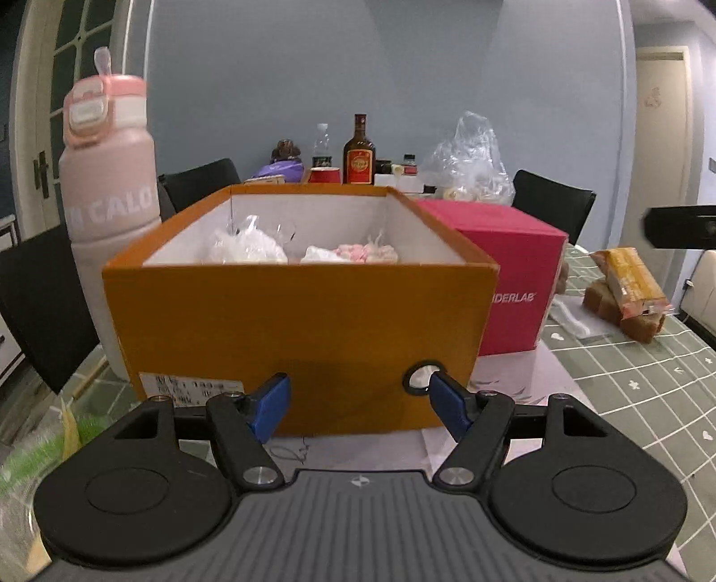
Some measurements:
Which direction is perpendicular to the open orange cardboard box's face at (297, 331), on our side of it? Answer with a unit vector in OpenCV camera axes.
(0.11, 0.45, -0.89)
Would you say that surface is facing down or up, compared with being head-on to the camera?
down
